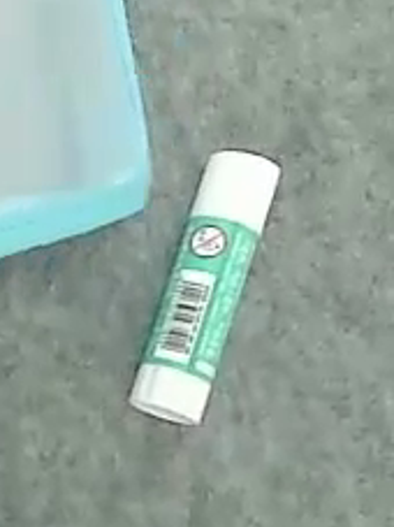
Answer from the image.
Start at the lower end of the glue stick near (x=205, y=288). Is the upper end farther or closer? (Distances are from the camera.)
Farther.

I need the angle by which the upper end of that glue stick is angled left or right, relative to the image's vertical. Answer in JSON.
{"direction": "right", "degrees": 17}

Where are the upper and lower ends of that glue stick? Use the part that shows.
(x=246, y=152) and (x=166, y=419)

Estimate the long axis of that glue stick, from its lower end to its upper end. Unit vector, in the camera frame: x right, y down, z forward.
(0.25, -0.93, 0.28)

